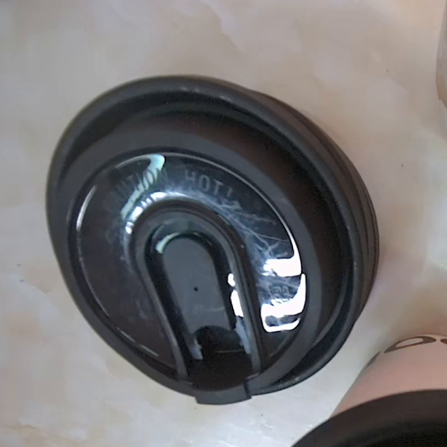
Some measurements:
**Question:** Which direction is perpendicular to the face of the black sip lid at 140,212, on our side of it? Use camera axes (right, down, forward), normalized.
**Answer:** x=-0.37, y=0.21, z=-0.91

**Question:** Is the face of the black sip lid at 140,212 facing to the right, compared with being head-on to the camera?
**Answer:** No.

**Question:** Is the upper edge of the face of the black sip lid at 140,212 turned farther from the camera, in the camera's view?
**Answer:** No.

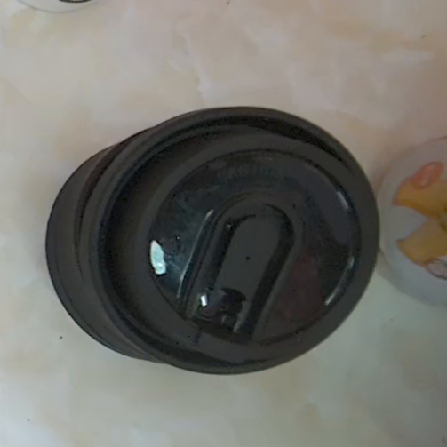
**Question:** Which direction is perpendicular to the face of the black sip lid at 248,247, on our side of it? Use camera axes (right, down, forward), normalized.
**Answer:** x=0.47, y=0.03, z=-0.88

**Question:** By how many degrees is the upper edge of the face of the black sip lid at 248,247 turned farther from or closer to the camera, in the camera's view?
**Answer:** Closer by 4 deg.

